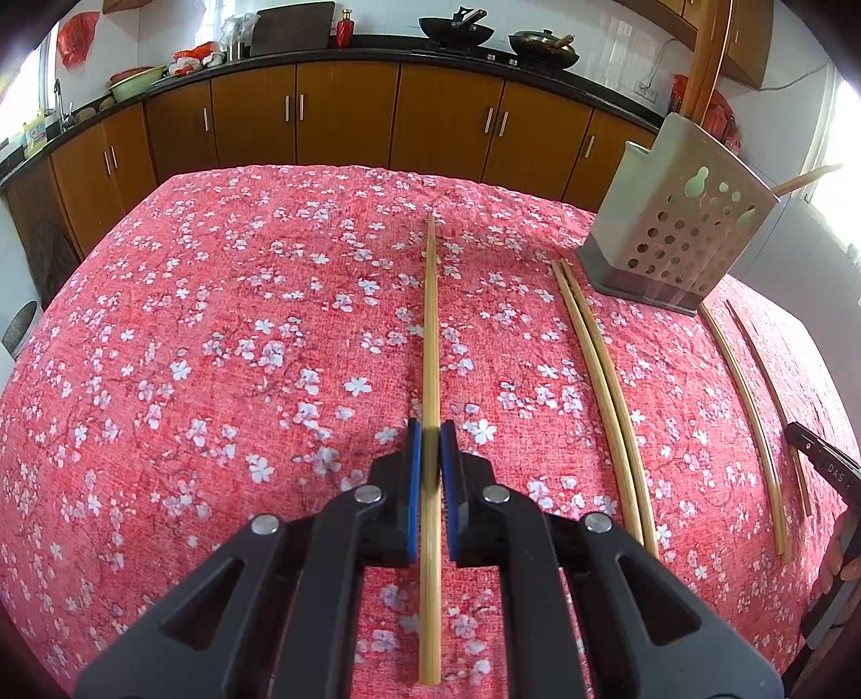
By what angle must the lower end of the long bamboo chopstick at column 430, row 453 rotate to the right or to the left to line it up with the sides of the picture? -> 0 degrees
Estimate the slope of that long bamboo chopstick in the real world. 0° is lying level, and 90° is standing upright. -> 0 degrees
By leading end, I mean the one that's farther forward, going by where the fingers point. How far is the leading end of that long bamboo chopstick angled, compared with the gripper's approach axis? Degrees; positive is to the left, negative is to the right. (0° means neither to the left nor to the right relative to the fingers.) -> -1
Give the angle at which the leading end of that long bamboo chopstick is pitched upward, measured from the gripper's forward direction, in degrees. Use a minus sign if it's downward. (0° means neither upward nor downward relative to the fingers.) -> 36
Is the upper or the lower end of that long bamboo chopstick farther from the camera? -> the upper end
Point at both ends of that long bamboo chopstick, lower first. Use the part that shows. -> column 429, row 685 and column 431, row 213
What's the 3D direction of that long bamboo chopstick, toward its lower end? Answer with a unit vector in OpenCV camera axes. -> (0.00, 0.78, -0.62)
